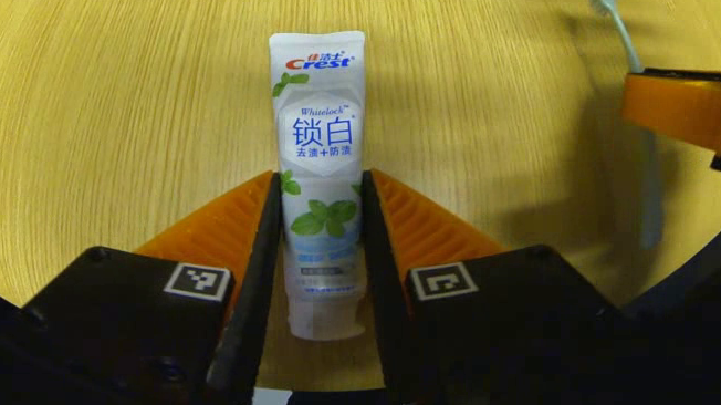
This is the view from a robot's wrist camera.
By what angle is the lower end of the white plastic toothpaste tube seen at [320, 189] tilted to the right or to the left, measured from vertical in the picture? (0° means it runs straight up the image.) 0°
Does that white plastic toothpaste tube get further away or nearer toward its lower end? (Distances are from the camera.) Further away
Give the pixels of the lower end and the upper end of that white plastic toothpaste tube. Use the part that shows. [322, 341] and [320, 32]
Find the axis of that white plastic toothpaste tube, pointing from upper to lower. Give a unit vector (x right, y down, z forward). (-0.02, 0.91, 0.42)
